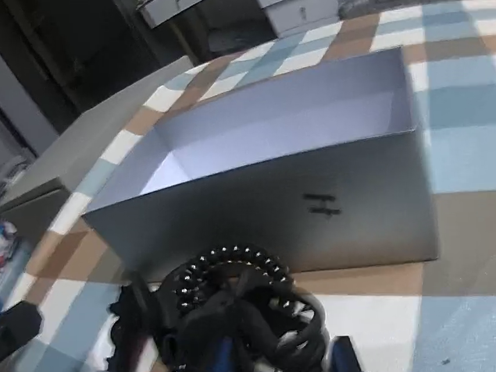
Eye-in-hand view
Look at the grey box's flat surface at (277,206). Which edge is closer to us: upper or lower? upper
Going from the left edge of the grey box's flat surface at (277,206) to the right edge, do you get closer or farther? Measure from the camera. closer
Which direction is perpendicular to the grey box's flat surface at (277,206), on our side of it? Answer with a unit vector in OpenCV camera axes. x=-0.31, y=0.63, z=-0.71
